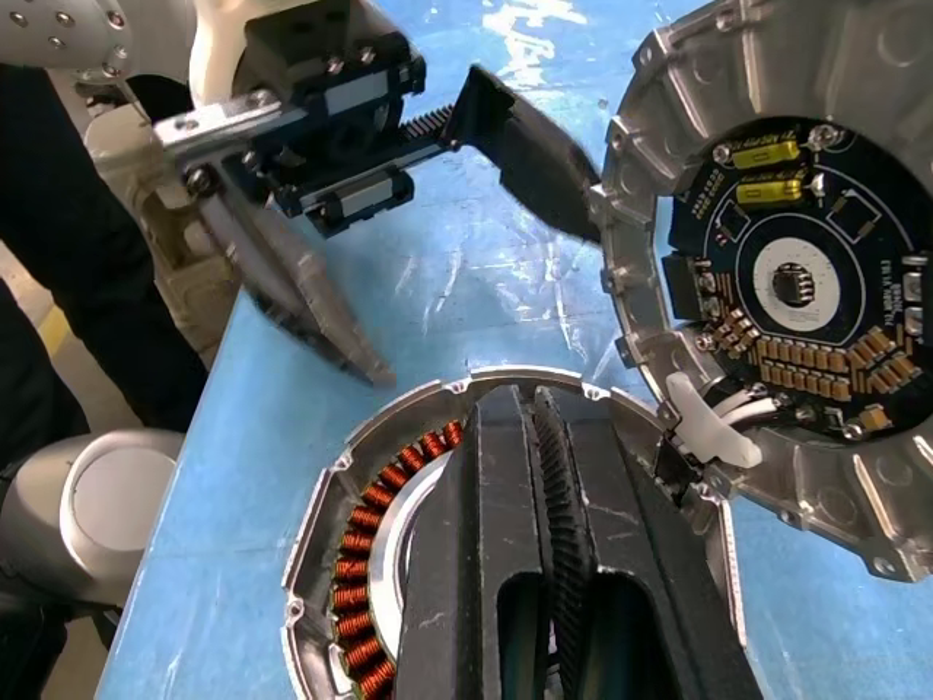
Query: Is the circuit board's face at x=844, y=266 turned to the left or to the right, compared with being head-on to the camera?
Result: Left.
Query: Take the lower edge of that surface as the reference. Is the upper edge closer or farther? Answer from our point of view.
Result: Closer.
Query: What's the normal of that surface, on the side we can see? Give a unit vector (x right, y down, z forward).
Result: [-0.90, 0.31, -0.29]
